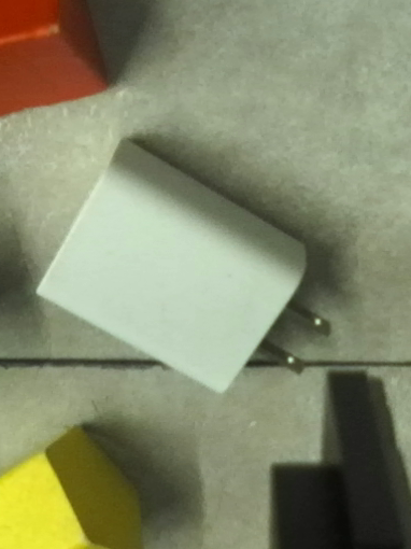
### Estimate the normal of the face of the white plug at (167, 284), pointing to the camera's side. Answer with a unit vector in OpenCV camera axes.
(-0.07, 0.38, -0.92)

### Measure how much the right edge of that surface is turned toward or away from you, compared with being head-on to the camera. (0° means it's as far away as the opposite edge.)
6° toward me.

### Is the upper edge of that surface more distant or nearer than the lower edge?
Nearer.

